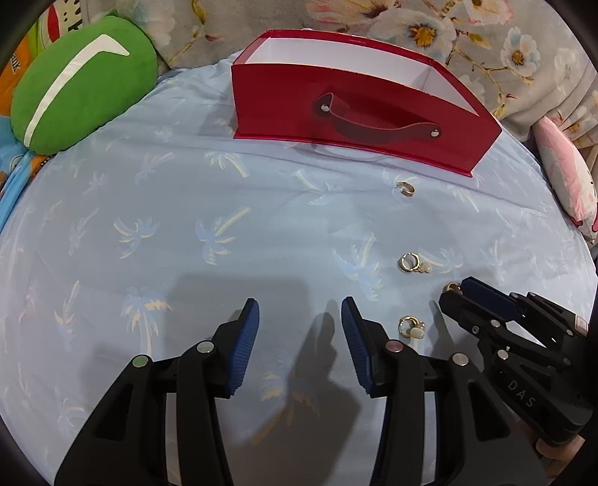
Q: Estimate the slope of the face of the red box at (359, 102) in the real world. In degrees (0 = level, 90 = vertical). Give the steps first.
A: Normal (right, down, forward): [-0.06, 0.88, -0.47]
Up: [0.09, -0.55, -0.83]
Result: 84°.
